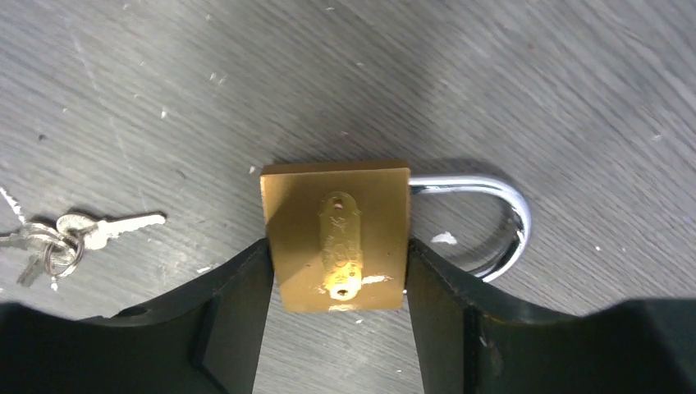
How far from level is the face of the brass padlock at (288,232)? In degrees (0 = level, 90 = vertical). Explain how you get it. Normal (right, down, forward): x=-0.01, y=0.43, z=-0.90
Up: x=0.02, y=0.53, z=-0.85
Result: 7°
